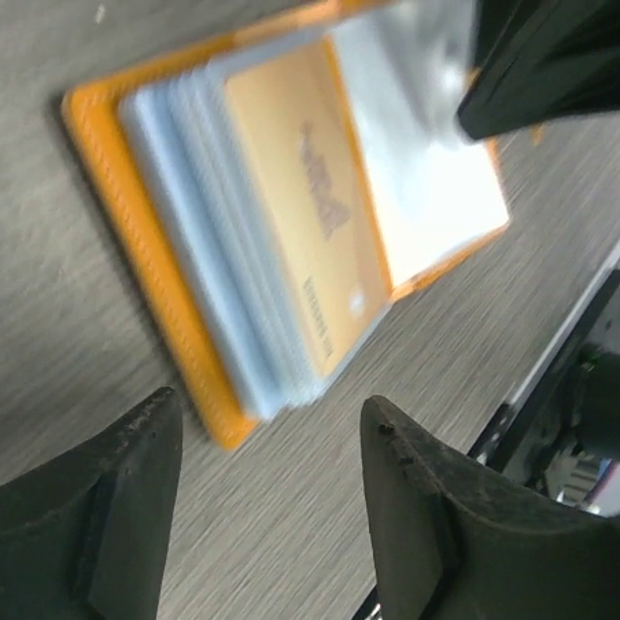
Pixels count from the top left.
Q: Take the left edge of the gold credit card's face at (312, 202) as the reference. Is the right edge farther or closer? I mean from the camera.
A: Farther
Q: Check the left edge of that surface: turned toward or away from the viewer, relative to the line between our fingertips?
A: Toward the viewer
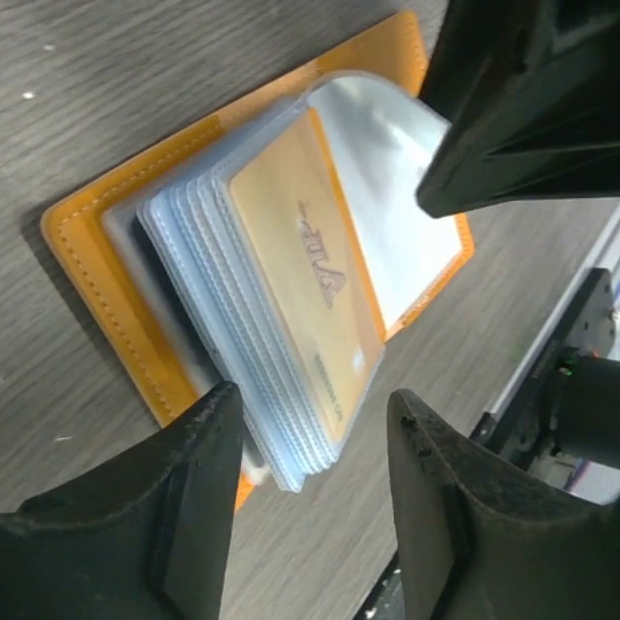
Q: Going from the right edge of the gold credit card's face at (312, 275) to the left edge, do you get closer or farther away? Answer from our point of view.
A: Closer
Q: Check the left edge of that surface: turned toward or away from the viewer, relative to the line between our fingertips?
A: Toward the viewer
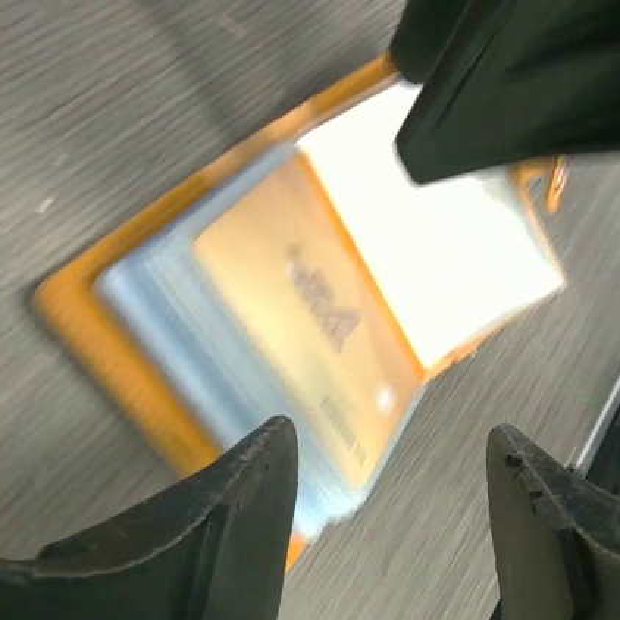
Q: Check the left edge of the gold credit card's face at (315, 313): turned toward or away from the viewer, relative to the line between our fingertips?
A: Toward the viewer
